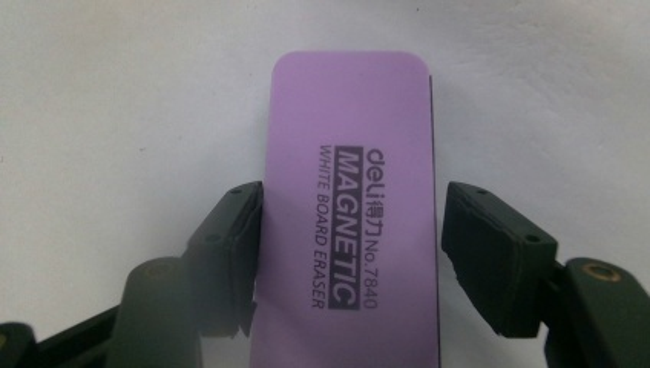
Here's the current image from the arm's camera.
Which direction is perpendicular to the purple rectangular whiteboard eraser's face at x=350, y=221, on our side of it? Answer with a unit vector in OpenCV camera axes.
[-0.07, -0.16, -0.98]
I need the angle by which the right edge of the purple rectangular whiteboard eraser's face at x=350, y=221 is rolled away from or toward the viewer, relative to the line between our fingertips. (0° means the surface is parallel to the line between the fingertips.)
Toward by 5°.
